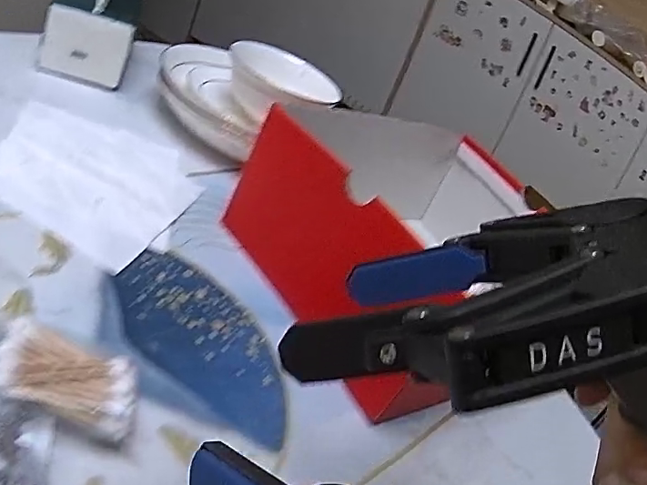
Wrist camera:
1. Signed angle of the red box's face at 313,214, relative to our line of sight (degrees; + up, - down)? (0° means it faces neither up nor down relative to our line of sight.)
-1
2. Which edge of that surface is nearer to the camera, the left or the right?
Right
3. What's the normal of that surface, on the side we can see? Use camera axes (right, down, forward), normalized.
x=-0.67, y=0.03, z=-0.75
